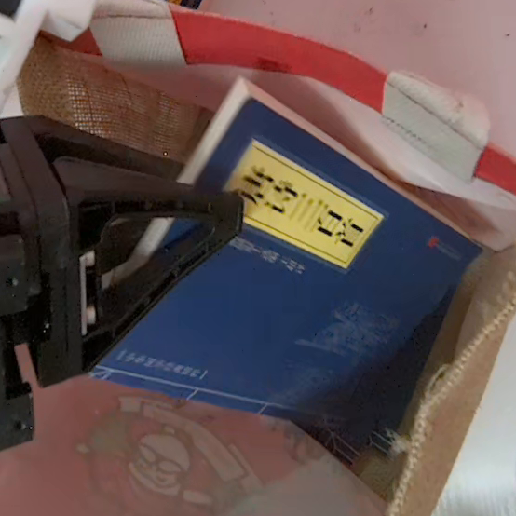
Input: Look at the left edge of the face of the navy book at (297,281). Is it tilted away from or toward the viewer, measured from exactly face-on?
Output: toward the viewer
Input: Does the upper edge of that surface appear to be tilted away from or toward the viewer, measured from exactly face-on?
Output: toward the viewer
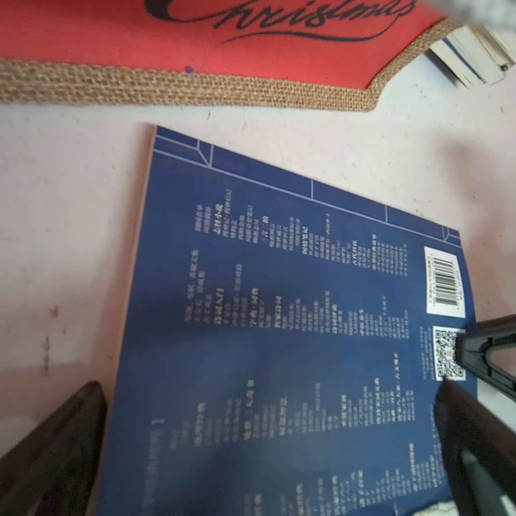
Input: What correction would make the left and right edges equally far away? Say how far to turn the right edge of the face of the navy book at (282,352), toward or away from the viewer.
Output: turn it toward the viewer by 36°
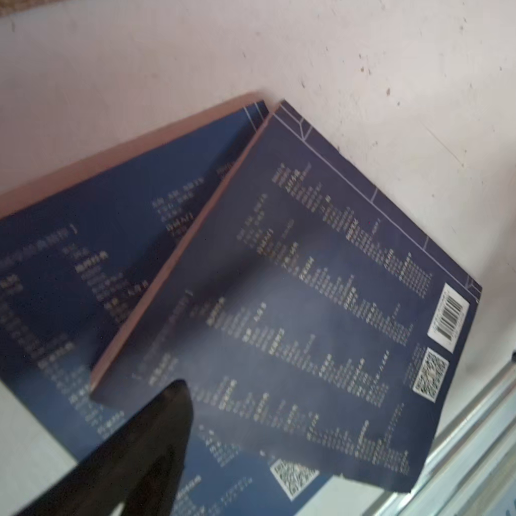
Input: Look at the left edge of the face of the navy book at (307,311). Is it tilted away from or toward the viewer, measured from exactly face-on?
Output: toward the viewer
